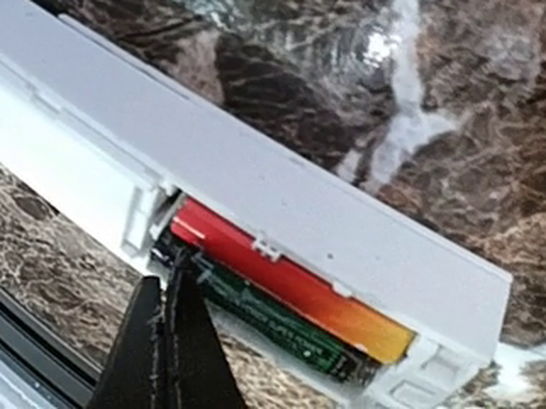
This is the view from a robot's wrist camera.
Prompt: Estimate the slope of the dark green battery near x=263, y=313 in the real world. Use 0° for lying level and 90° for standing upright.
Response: 2 deg

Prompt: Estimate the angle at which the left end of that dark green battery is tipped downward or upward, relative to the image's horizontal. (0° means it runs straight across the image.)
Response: 35 deg up

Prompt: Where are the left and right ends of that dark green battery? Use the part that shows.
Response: x=161, y=237 and x=369, y=383

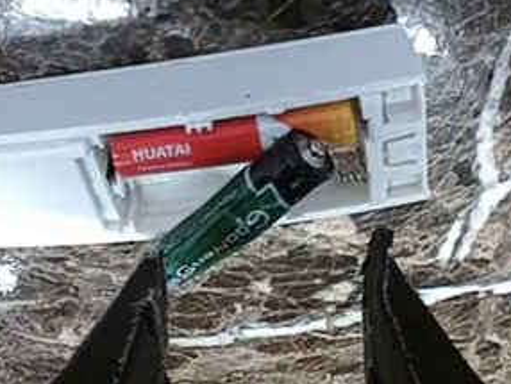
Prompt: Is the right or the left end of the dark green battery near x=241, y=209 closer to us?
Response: right

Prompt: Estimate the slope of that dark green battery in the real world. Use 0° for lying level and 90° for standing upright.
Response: 1 deg

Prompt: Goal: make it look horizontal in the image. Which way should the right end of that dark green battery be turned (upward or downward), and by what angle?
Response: turn it 38 deg down

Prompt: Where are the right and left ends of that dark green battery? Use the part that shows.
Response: x=322, y=143 and x=157, y=273

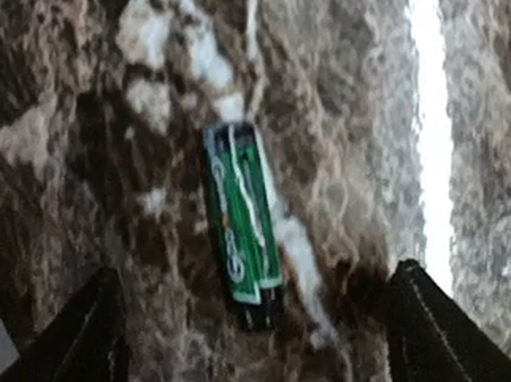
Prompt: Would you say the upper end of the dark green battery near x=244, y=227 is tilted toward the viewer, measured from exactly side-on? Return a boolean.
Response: true

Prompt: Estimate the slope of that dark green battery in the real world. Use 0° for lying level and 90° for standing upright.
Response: 4 deg

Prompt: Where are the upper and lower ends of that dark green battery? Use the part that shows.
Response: x=226, y=123 and x=262, y=331

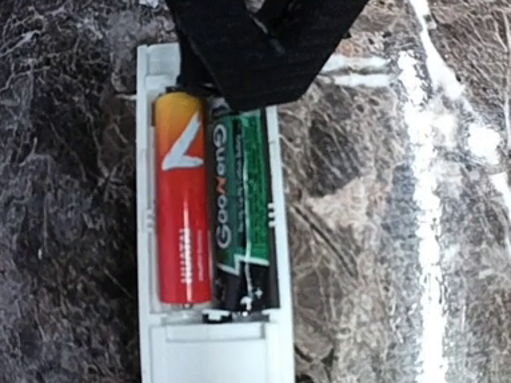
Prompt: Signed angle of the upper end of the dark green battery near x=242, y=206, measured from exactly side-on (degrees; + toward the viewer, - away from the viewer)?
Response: -9

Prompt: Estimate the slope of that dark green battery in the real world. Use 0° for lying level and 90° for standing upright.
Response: 0 deg

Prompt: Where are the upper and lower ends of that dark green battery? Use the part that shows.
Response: x=240, y=102 and x=242, y=311

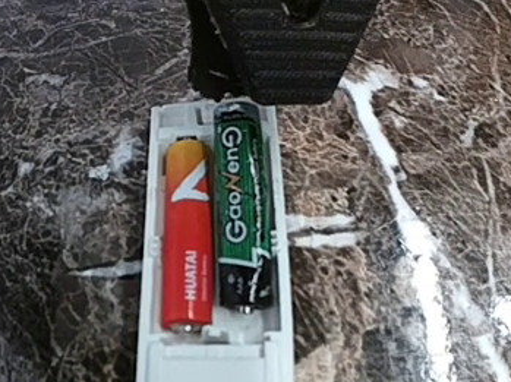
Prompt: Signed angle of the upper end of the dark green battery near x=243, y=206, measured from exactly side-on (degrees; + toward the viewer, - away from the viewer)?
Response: -17

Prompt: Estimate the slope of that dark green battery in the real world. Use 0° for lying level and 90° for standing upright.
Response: 15 deg

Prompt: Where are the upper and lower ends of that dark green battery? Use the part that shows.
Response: x=238, y=102 and x=245, y=311

